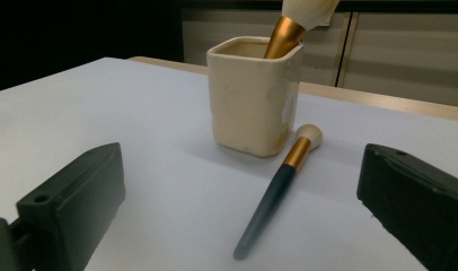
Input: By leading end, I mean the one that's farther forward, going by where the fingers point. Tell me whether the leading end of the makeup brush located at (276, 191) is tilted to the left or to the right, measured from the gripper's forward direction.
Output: to the right
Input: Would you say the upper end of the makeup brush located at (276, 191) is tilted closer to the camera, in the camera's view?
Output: no
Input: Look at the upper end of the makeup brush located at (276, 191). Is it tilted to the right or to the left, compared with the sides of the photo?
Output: to the right
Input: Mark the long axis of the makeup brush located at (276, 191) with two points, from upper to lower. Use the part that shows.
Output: (315, 126) and (236, 259)
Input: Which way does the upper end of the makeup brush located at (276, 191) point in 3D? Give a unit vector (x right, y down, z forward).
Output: [0.53, -0.56, 0.63]
